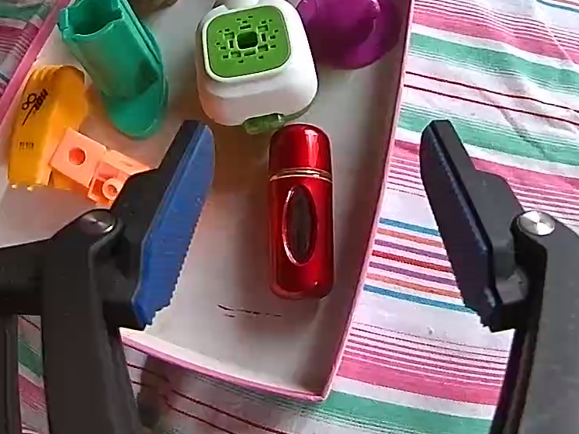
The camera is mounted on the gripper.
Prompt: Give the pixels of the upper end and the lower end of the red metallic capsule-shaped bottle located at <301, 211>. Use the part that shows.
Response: <301, 123> and <302, 297>

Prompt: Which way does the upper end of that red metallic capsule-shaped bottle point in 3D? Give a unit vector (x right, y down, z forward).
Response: x=0.01, y=-0.97, z=0.23

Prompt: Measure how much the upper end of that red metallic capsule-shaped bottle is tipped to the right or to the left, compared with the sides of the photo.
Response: 0°.

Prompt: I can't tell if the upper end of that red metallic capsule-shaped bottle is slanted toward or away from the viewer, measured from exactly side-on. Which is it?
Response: Away.

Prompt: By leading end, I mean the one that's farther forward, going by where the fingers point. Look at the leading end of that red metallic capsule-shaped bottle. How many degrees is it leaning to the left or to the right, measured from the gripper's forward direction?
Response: 1° left.

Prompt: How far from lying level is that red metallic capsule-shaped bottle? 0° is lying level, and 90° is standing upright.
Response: 1°.

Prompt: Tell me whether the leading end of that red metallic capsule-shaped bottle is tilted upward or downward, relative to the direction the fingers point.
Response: Up.

